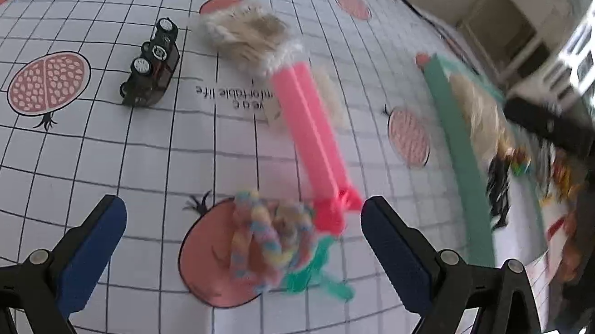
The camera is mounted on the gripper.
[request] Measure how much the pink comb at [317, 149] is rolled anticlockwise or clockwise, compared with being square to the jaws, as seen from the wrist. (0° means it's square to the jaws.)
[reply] 23° anticlockwise
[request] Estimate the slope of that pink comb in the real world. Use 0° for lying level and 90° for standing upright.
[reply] 21°
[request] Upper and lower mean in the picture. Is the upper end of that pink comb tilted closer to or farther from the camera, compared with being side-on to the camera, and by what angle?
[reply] 11° closer to the camera
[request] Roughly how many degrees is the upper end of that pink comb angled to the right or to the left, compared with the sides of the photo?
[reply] 21° to the left
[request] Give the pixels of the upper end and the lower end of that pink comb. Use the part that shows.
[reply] [284, 67] and [346, 232]
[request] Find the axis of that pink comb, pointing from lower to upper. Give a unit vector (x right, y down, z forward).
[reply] x=-0.36, y=-0.91, z=-0.20
